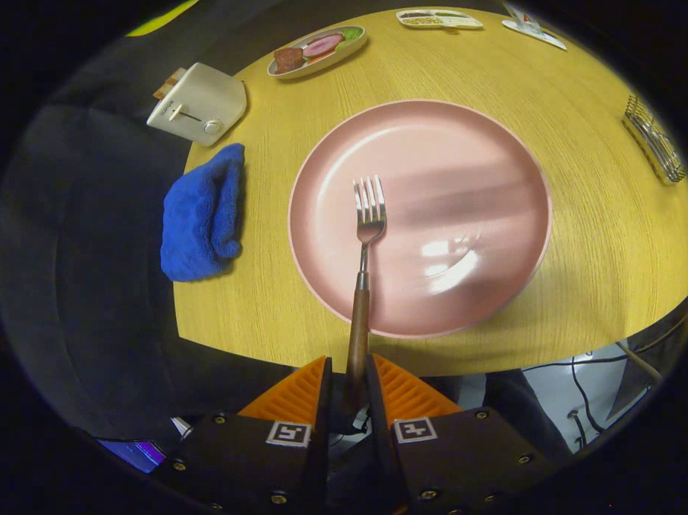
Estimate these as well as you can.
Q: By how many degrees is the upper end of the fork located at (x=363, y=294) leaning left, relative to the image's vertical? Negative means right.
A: -5
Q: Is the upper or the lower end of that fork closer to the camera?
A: lower
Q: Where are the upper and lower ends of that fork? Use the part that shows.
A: (x=372, y=175) and (x=350, y=412)
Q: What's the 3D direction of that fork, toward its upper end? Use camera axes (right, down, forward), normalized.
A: [0.10, -0.91, 0.40]
